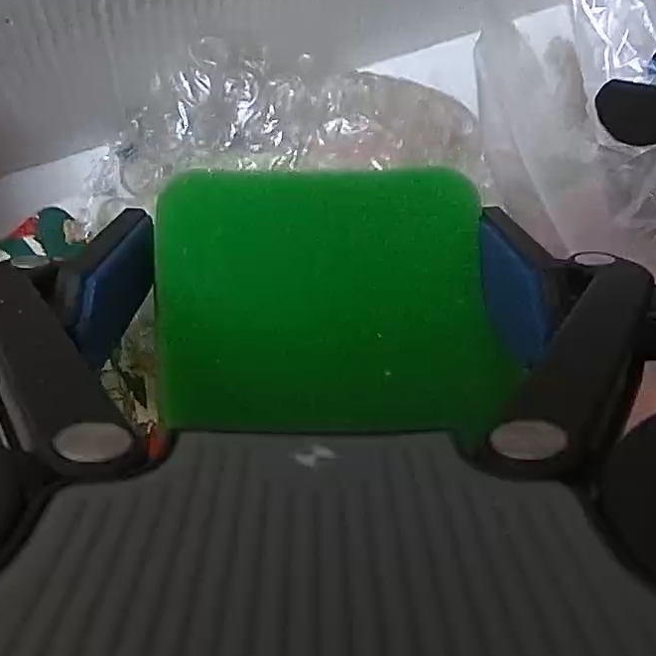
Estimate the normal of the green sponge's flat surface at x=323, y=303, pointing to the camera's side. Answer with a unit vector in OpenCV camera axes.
(0.07, -0.13, -0.99)
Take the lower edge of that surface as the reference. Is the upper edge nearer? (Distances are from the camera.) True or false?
False
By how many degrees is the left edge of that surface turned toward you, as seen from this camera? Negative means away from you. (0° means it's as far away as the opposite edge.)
4
